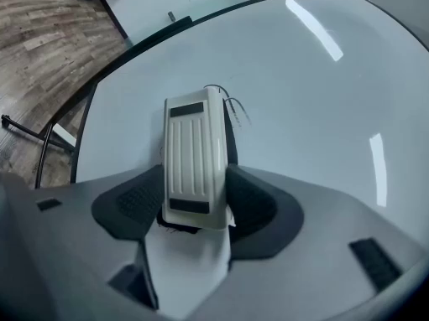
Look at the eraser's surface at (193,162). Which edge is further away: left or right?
Left.
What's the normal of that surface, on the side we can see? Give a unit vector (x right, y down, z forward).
(-0.13, 0.01, -0.99)
